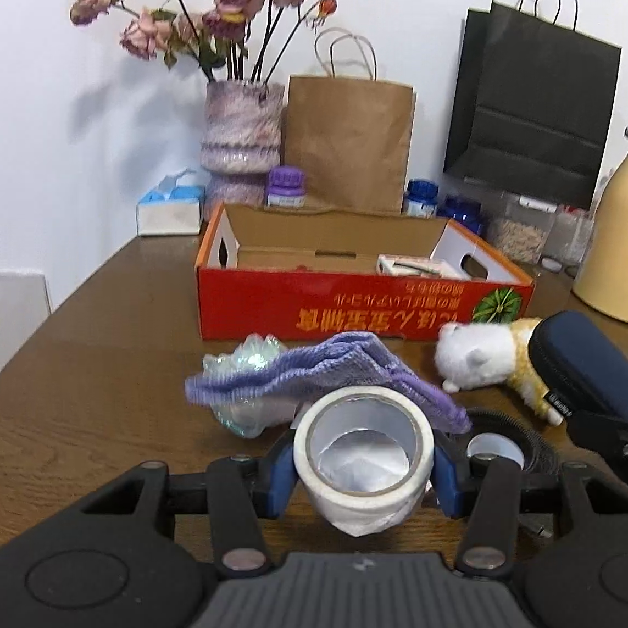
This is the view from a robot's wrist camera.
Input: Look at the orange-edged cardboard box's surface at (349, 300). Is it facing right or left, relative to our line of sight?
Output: right
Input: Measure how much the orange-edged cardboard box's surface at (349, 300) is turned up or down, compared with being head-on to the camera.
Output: 30° down
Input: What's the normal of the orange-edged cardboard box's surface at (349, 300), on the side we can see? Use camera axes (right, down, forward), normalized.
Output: (0.12, 0.51, -0.85)
